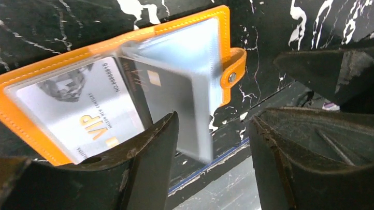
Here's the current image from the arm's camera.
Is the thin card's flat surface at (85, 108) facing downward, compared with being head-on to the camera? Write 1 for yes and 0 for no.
1
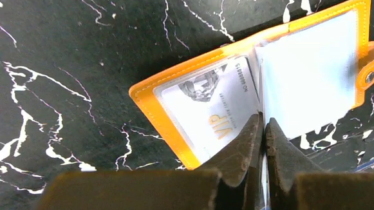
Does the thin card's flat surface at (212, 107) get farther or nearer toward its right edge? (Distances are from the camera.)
Farther.
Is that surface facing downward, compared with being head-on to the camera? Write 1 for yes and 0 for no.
1
